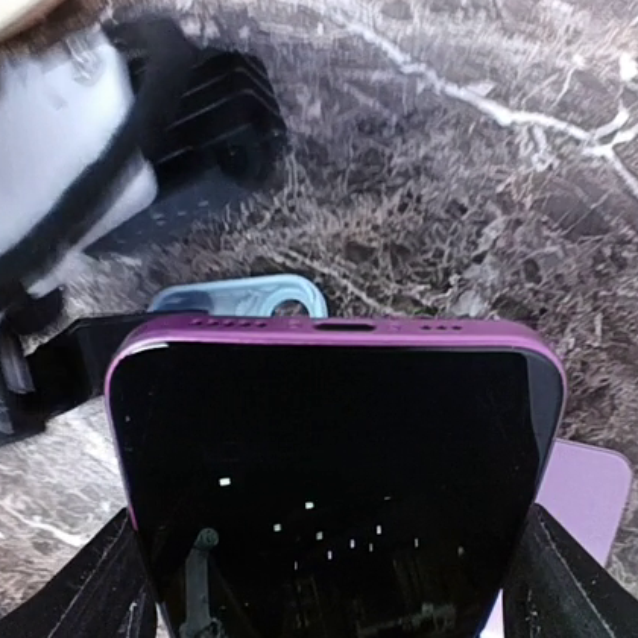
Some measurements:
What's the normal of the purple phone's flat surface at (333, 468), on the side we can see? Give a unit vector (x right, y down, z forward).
[0.00, 0.35, -0.94]
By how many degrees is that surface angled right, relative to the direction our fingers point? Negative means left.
1
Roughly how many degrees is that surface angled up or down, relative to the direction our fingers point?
10 deg up
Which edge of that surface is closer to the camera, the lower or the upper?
the upper edge
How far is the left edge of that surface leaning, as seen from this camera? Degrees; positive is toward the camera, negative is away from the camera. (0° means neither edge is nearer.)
2
